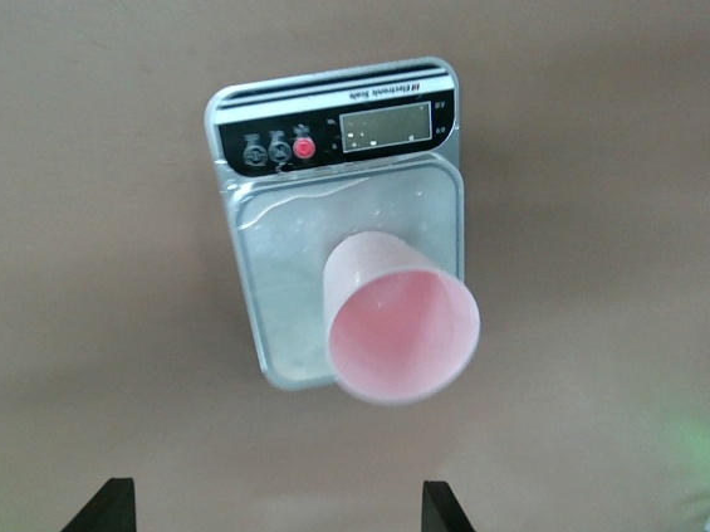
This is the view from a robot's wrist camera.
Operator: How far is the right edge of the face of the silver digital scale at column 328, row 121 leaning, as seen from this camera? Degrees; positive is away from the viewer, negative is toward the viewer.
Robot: 6
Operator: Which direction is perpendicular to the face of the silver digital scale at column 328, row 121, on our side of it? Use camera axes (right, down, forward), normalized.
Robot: [0.16, 0.21, -0.97]
